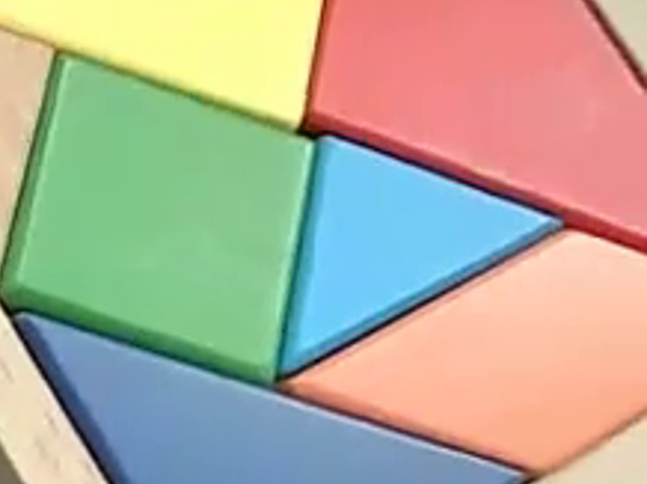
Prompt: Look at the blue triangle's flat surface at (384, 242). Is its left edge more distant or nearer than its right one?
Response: nearer

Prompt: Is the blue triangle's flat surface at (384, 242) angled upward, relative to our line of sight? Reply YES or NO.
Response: YES

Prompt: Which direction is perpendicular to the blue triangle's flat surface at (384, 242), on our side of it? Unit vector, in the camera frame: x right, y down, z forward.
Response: (0.53, -0.41, -0.74)

